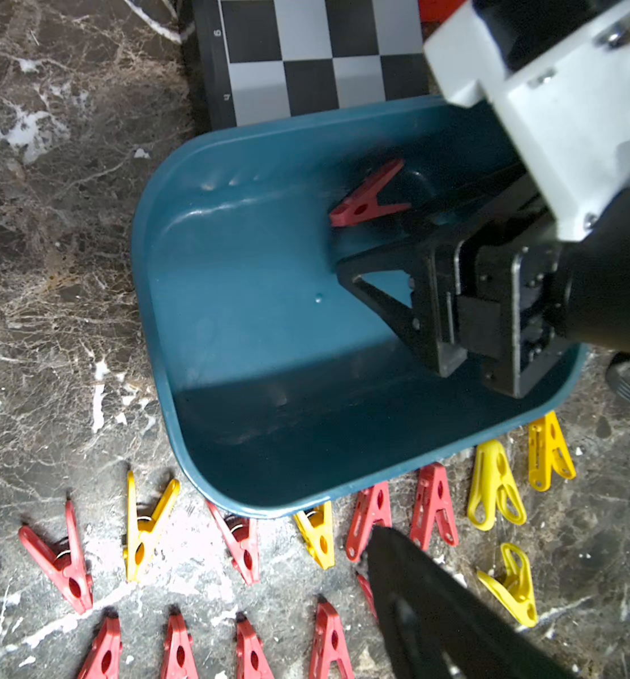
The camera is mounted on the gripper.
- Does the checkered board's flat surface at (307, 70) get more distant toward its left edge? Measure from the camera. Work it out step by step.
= Normal (right, down, forward): (0.53, 0.03, -0.85)
Result: No
